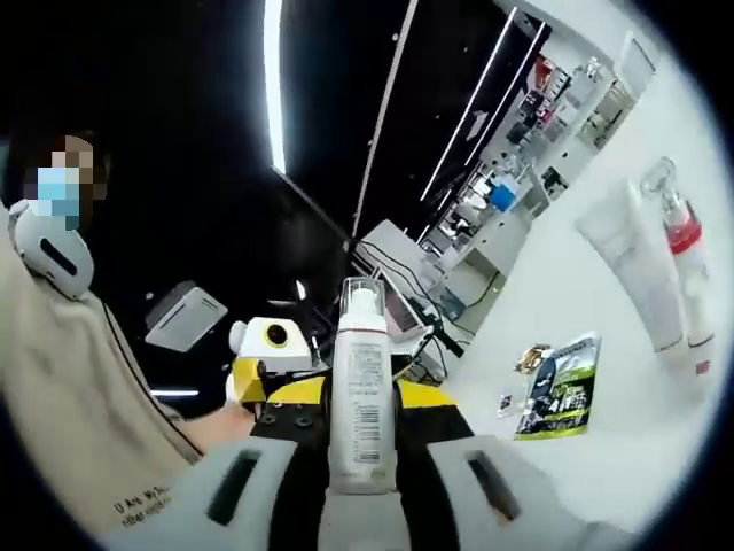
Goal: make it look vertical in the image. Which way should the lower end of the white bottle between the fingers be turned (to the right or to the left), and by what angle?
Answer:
turn it left by 1°
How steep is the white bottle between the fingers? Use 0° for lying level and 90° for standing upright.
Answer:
39°
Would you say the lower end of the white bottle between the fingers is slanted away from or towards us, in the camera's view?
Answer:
towards
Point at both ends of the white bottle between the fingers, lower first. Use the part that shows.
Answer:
(x=364, y=493) and (x=361, y=278)
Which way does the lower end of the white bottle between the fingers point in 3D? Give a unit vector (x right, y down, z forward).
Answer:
x=0.02, y=0.70, z=-0.71
